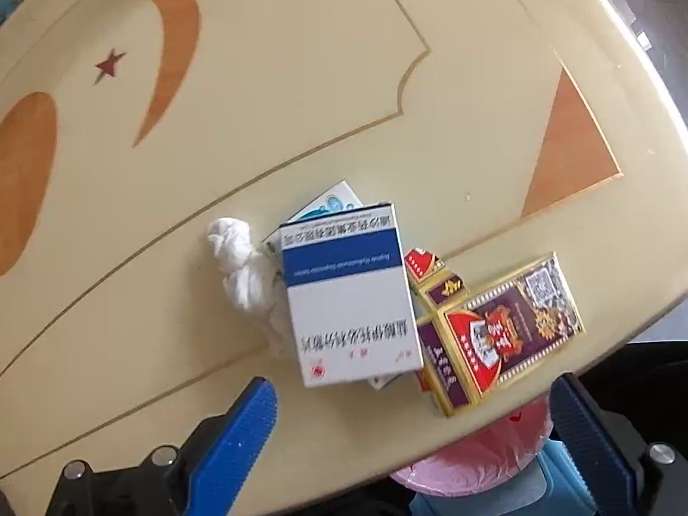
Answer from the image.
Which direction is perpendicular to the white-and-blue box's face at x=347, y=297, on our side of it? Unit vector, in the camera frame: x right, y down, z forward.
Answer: (-0.12, -0.18, -0.98)
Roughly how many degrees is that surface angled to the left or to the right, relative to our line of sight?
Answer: Left by 6°.
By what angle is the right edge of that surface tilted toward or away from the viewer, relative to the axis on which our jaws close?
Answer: Away by 3°.
